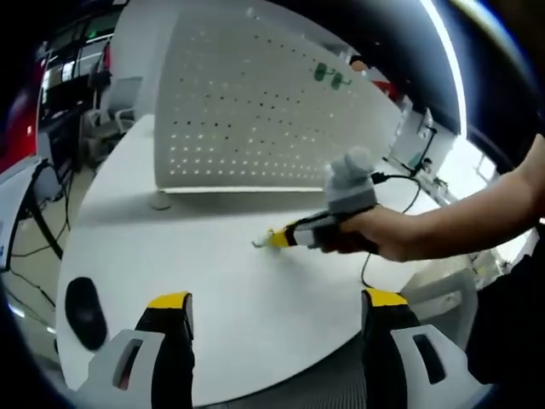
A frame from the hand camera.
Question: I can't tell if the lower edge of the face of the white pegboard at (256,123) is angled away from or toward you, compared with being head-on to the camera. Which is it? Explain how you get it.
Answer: Normal (right, down, forward): (0.41, 0.64, -0.65)
Result: away

